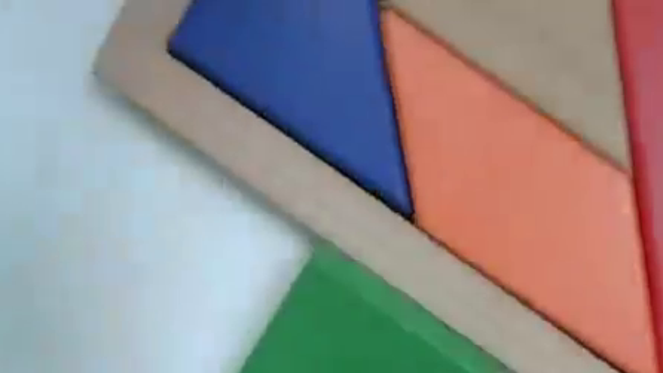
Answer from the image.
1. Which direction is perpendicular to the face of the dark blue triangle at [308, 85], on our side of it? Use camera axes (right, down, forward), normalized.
(-0.16, -0.02, -0.99)
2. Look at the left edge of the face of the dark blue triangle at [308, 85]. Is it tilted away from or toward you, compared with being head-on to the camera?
Away.
